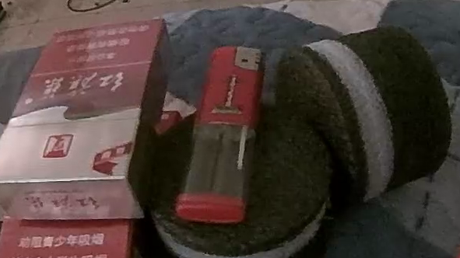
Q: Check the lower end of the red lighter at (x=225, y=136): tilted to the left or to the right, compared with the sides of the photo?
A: To the left
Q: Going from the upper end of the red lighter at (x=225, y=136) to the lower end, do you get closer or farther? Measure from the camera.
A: Closer
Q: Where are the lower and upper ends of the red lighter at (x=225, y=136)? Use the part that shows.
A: (x=212, y=227) and (x=238, y=45)
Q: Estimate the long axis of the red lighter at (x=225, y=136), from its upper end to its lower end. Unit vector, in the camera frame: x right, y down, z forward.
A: x=-0.11, y=0.77, z=-0.63
